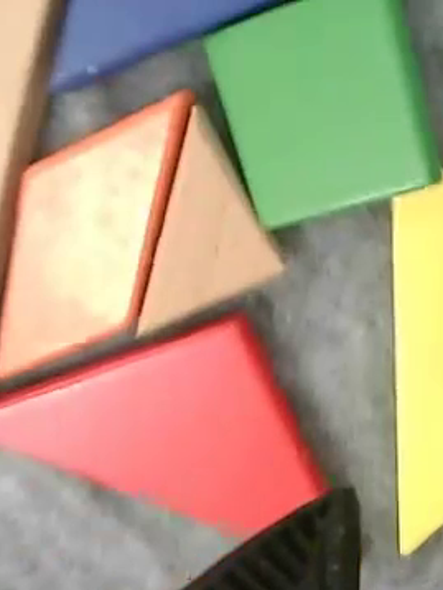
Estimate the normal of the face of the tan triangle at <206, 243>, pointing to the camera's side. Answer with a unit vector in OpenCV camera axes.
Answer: (-0.18, 0.34, -0.92)
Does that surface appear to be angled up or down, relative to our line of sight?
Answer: down
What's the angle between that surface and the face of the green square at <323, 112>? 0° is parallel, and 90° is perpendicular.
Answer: 13°
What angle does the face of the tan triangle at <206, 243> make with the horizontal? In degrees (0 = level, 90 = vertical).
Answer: 4°
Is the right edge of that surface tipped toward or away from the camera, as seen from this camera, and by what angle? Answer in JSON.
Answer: {"direction": "toward", "degrees": 12}
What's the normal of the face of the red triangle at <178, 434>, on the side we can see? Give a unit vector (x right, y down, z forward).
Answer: (-0.23, 0.28, -0.93)
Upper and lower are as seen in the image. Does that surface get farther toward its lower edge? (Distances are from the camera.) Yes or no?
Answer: yes
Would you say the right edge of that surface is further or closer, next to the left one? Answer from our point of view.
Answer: closer
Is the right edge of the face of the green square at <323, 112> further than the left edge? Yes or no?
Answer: no
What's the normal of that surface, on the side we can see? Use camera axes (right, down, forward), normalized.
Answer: (-0.38, 0.23, -0.90)
